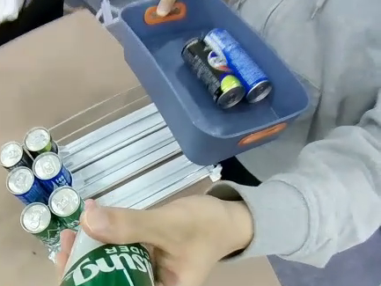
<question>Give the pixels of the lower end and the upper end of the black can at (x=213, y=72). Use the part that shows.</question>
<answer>(x=237, y=103) and (x=187, y=42)</answer>
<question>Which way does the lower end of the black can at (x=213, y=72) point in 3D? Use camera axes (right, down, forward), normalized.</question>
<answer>(0.49, 0.79, -0.37)</answer>
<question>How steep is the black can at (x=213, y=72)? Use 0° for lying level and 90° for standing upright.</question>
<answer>0°</answer>
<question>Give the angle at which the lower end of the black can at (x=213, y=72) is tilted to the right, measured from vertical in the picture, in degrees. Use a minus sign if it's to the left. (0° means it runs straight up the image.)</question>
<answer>39</answer>
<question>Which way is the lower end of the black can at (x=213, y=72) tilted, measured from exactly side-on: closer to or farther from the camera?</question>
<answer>closer</answer>
